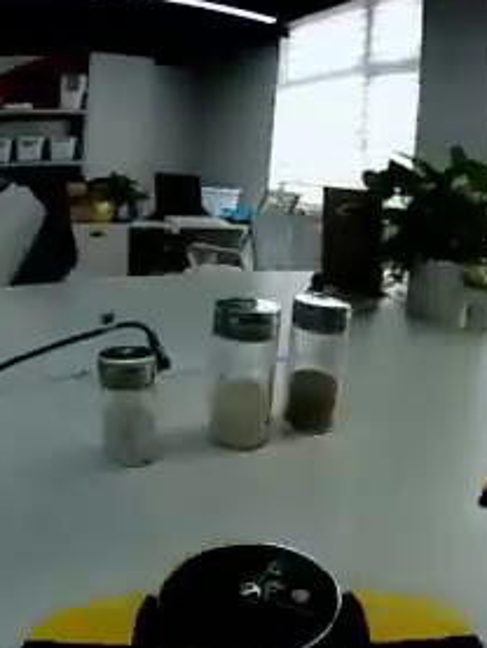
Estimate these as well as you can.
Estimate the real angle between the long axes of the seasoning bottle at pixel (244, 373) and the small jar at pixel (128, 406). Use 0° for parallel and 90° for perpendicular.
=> 3°
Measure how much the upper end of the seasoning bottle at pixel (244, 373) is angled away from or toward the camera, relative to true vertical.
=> away by 1°
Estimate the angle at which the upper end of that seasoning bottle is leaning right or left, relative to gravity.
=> right by 1°
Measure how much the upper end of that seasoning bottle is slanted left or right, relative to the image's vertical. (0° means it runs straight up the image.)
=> right by 5°
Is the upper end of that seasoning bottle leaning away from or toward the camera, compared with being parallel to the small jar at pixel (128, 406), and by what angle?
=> 0°
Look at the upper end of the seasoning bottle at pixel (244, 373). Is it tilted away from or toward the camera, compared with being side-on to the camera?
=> toward
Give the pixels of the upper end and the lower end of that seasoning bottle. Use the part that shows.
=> (250, 299) and (237, 448)
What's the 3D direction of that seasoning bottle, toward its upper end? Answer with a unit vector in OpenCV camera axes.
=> [0.08, -0.97, -0.24]
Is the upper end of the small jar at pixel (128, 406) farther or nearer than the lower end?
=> nearer
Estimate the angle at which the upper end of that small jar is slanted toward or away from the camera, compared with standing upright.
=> away by 1°
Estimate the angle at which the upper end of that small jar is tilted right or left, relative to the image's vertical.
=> left by 3°
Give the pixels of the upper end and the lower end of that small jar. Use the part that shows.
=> (125, 346) and (132, 465)
